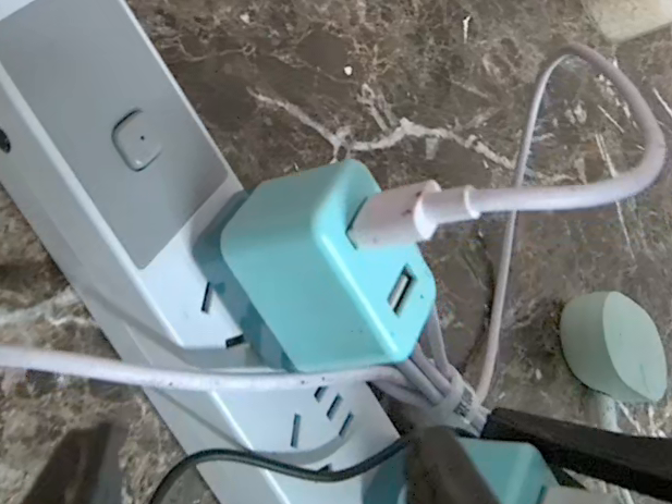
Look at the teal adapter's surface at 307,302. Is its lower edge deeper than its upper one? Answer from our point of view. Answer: Yes.
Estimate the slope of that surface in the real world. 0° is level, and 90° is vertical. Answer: 80°.
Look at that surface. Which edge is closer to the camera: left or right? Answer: The right edge.
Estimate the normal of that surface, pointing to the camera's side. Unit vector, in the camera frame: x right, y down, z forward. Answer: x=-0.31, y=0.64, z=-0.70
